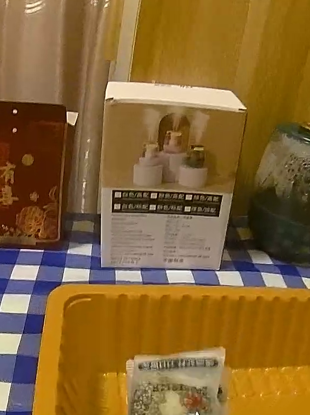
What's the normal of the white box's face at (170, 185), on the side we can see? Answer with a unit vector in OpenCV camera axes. (0.07, 0.40, -0.91)
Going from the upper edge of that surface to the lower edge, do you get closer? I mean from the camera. No.
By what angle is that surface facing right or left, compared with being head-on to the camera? Right by 6°.
